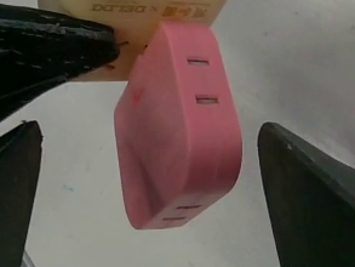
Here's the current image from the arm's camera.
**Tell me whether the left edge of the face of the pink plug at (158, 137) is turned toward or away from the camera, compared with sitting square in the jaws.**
away

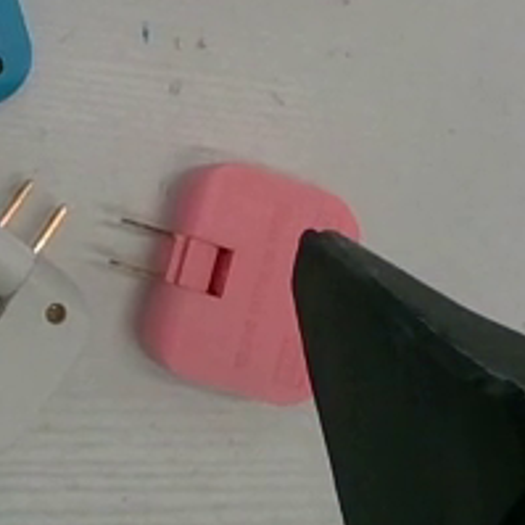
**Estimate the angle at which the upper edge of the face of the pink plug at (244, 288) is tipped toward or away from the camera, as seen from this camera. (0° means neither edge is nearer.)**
6° toward

